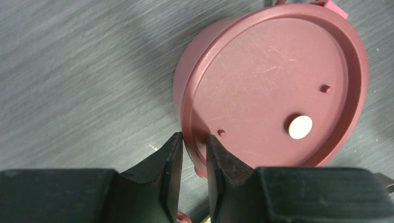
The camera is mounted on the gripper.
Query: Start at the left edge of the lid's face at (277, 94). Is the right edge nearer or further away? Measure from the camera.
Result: further away
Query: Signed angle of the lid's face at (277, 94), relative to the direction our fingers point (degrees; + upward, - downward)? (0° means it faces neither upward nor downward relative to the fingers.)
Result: 27
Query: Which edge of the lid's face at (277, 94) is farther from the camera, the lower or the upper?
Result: lower
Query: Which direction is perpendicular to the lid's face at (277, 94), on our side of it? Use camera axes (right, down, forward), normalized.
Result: (0.20, 0.38, -0.90)
